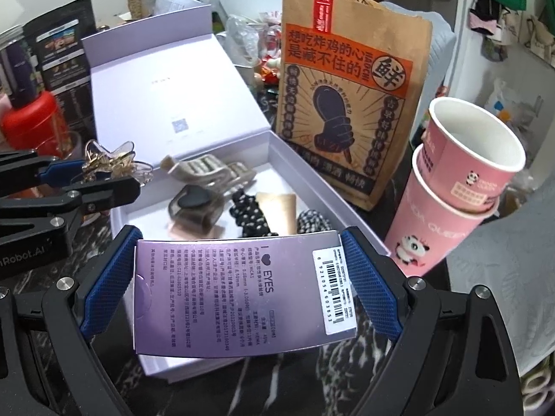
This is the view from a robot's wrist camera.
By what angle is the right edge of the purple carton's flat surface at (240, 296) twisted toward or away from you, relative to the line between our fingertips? Away by 2 deg
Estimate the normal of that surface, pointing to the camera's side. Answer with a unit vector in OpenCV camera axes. [0.16, -0.41, -0.90]
